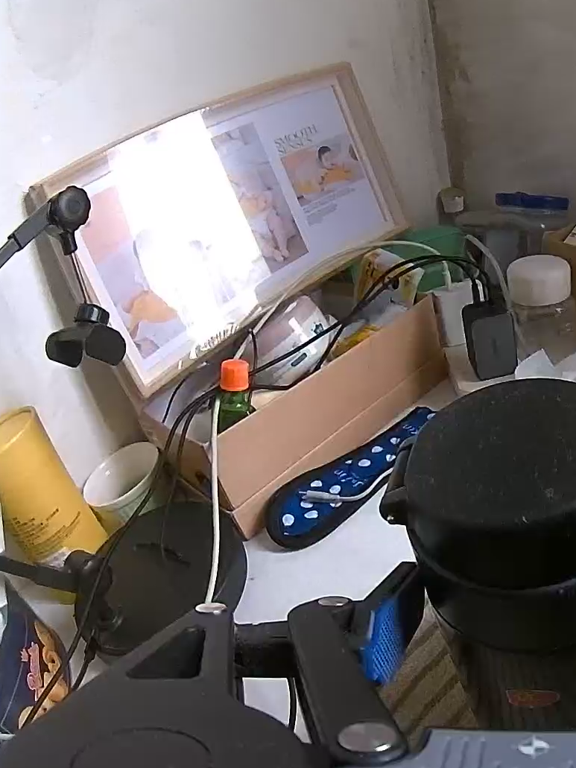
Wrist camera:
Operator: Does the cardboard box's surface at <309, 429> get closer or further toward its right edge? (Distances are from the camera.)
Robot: further
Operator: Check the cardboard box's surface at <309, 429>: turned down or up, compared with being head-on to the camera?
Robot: down
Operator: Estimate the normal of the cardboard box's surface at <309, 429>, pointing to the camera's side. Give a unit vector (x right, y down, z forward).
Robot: (0.57, 0.21, -0.79)
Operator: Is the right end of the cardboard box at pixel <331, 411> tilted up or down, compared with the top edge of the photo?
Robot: up
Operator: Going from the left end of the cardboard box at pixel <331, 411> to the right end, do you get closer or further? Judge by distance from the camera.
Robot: further
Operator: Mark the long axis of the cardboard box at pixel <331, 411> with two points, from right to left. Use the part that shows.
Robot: <453, 330> and <214, 496>
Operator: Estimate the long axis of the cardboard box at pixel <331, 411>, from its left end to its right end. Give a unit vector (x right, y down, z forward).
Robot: (0.77, -0.47, 0.44)
